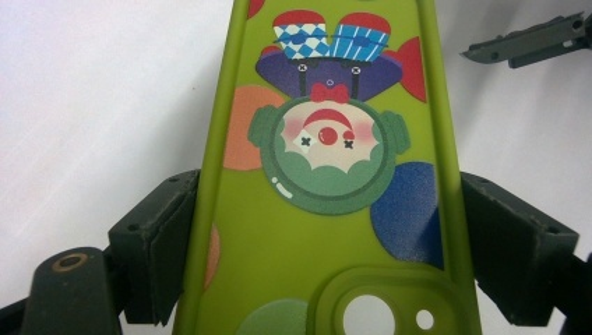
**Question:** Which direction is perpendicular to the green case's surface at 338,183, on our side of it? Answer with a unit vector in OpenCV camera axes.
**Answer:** (-0.02, -0.29, -0.96)

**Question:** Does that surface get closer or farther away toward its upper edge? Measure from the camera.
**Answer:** Farther away.

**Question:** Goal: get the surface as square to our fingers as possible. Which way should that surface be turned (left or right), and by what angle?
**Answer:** Turn it right by 1 degree.

